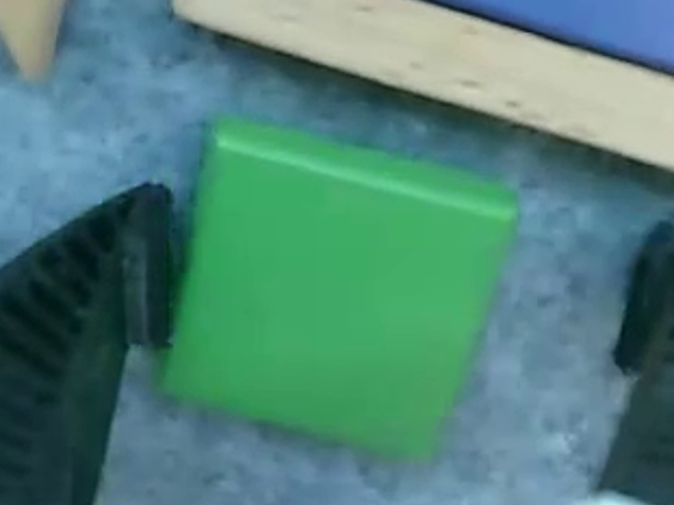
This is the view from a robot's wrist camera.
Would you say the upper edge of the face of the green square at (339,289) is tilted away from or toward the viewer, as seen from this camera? toward
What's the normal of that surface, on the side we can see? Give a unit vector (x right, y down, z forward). (-0.04, 0.44, -0.90)
